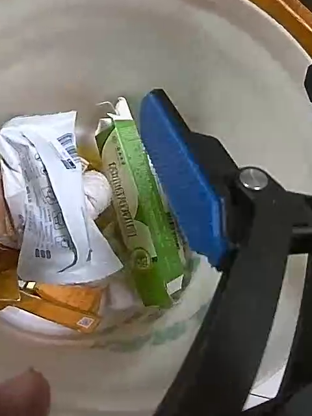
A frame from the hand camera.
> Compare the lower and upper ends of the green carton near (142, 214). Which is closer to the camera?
upper
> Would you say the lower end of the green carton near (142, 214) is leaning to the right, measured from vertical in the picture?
yes
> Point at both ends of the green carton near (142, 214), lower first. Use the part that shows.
(168, 308) and (112, 119)
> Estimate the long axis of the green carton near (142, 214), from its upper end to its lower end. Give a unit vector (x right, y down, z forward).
[0.30, 0.94, 0.14]
